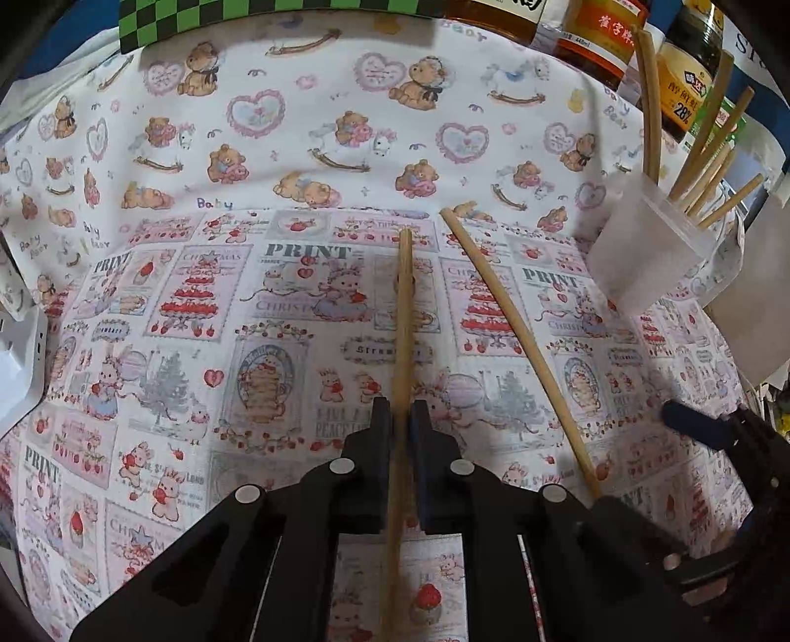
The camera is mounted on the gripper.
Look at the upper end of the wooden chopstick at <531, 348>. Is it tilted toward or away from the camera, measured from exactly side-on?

away from the camera

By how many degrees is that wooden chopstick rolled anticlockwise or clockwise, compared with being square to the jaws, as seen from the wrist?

25 deg anticlockwise

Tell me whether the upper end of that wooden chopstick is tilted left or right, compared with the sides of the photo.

left

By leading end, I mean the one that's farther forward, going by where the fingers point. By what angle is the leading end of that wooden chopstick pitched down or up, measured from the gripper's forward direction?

43 deg up

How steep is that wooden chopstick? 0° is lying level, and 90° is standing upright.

0 deg

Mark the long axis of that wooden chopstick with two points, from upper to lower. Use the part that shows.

<443, 209> and <597, 497>

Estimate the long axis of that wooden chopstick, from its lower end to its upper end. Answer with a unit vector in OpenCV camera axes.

[-0.31, -0.80, 0.51]

